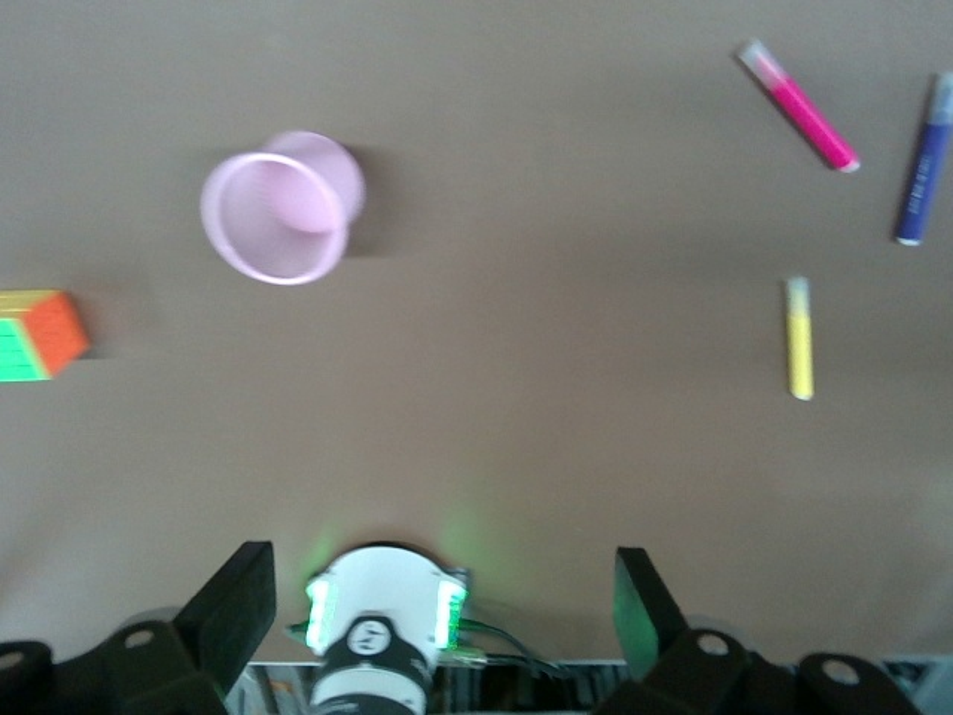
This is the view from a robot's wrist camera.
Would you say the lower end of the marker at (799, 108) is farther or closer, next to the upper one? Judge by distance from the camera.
farther
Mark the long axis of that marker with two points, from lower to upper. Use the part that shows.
(854, 171) and (745, 46)
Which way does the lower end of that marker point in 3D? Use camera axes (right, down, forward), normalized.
[0.77, 0.56, 0.29]
